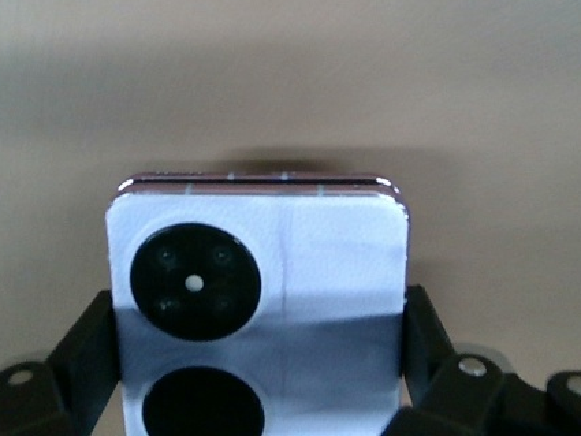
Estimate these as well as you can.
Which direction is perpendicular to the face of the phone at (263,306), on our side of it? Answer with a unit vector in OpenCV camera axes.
(0.02, 0.41, -0.91)
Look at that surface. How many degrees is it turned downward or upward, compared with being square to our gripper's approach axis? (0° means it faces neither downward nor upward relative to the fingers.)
6 degrees down
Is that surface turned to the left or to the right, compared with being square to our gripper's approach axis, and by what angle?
1 degree right
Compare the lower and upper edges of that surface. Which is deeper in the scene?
Lower
